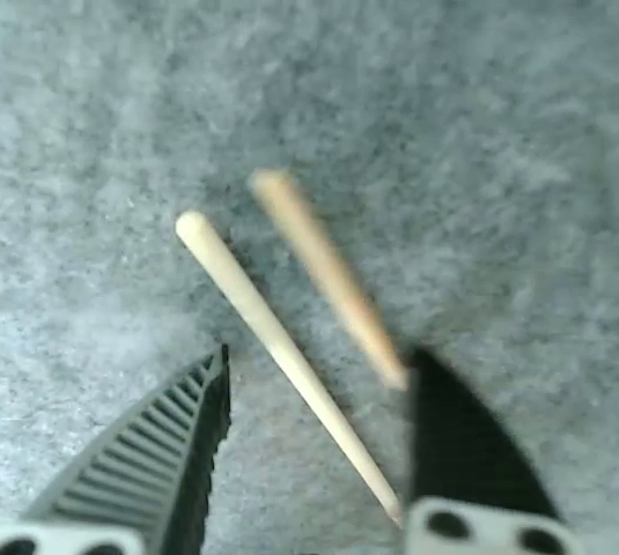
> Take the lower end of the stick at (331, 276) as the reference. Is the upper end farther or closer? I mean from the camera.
Closer
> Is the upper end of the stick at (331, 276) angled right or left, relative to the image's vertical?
Left
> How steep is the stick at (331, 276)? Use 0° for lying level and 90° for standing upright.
0 deg
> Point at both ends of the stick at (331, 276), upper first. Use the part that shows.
(260, 169) and (405, 387)
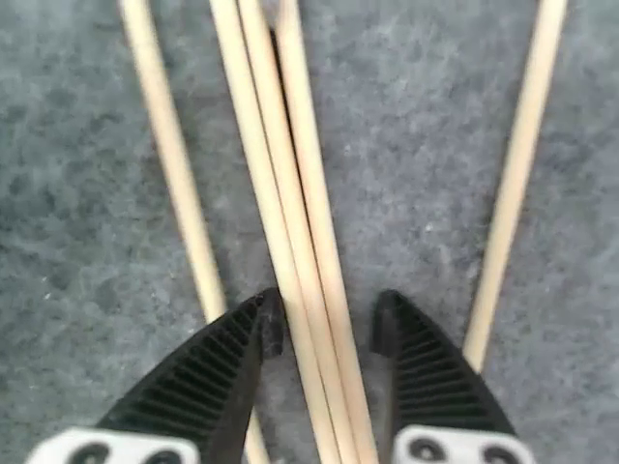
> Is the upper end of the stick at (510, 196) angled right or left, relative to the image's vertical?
Right
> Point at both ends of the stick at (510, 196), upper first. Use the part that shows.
(554, 0) and (470, 369)
